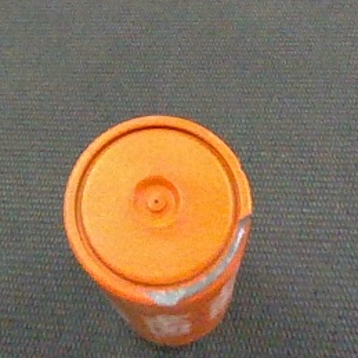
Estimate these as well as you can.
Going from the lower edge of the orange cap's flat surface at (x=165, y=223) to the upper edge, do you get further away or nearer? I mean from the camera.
Further away.

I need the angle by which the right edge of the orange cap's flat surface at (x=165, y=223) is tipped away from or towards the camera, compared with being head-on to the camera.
2° towards the camera.

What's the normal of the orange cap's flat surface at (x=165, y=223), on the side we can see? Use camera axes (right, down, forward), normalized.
[-0.02, -0.38, -0.93]

